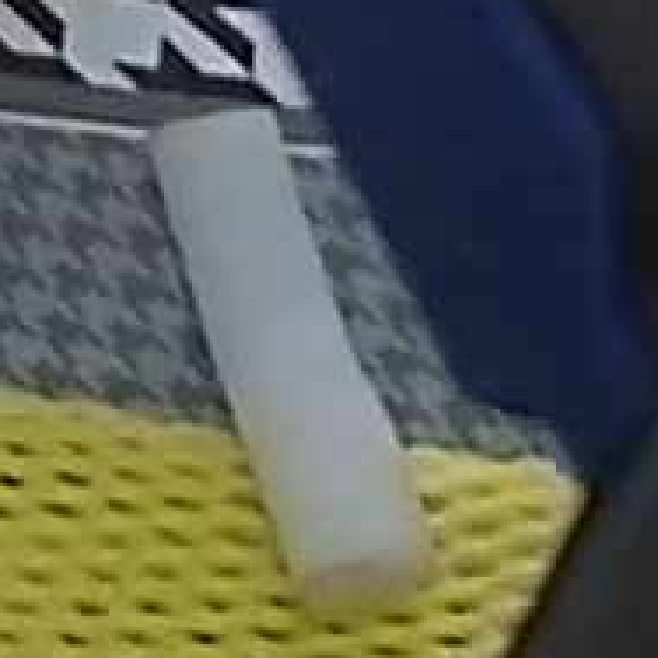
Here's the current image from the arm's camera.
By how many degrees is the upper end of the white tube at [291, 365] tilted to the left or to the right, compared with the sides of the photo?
19° to the left
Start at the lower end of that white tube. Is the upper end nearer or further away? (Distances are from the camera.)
further away
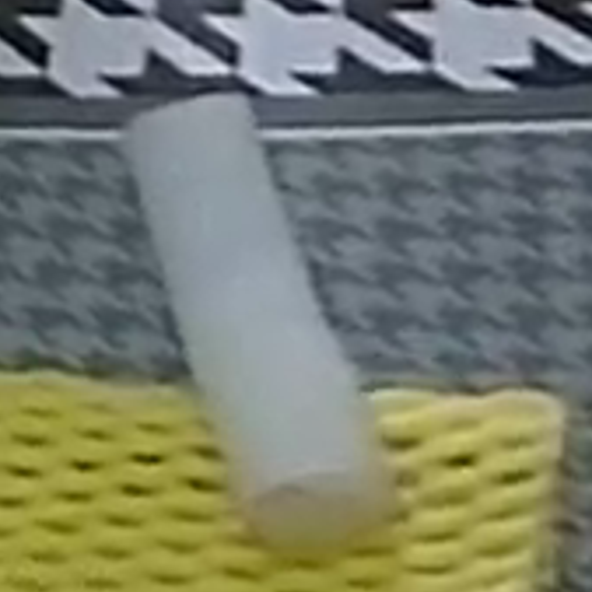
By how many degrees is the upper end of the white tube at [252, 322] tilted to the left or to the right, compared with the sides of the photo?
19° to the left
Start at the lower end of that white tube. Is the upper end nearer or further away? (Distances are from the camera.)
further away
